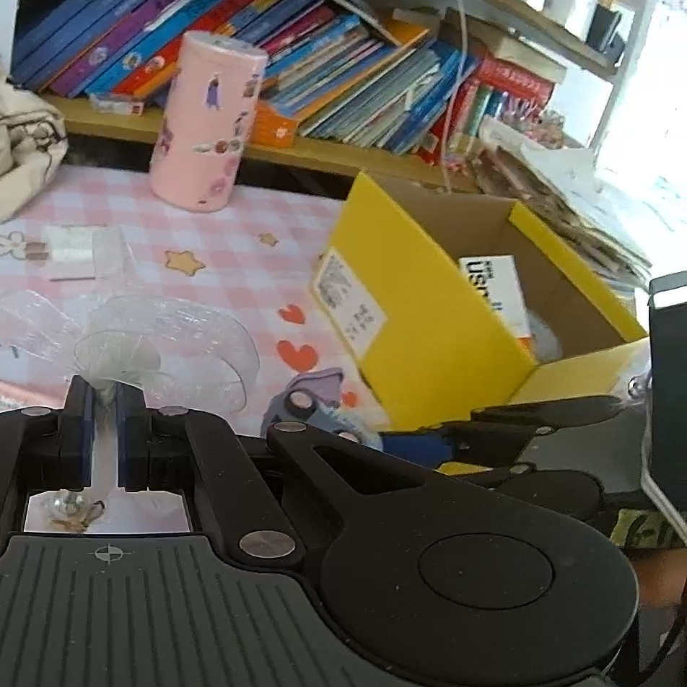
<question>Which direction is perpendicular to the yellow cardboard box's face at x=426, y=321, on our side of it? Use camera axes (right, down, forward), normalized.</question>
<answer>[-0.78, 0.03, -0.62]</answer>
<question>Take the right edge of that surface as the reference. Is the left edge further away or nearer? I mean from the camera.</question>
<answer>further away</answer>
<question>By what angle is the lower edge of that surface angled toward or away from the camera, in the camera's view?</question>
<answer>2 deg away</answer>
